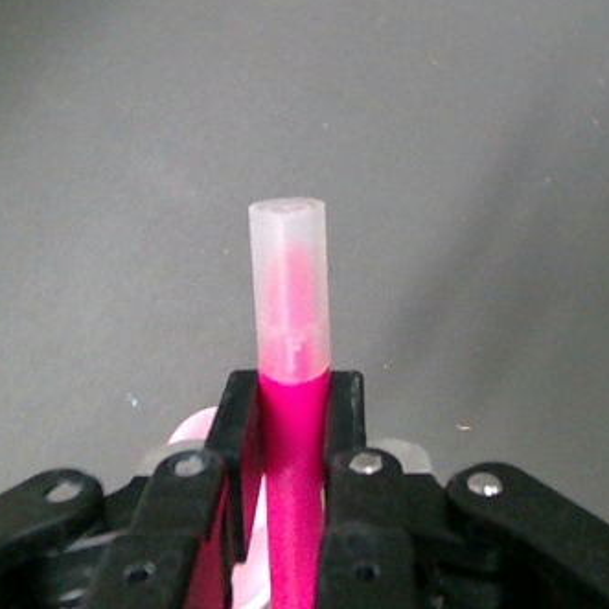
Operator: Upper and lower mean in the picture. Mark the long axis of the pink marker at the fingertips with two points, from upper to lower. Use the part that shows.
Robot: (291, 199) and (296, 608)
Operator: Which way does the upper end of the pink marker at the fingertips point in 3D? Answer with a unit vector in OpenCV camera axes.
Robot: (-0.01, -0.93, -0.36)
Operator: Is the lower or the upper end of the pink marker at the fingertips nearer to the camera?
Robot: the upper end
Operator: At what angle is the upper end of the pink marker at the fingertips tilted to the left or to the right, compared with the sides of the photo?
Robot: 1 degree to the left
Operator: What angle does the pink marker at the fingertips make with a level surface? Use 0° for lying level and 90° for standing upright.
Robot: 16 degrees
